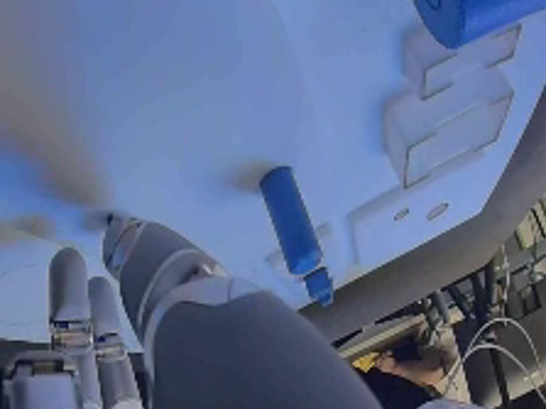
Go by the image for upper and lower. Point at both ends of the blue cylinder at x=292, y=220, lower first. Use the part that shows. x=310, y=271 and x=272, y=171
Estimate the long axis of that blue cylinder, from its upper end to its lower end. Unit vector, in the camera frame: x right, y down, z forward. [0.36, 0.78, -0.50]
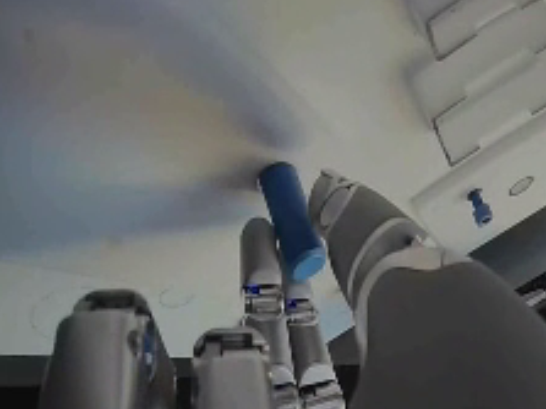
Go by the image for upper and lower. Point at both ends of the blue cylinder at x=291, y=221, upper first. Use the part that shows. x=275, y=164 and x=307, y=277
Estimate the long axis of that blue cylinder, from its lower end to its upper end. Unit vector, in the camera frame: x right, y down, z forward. [-0.28, -0.82, 0.50]
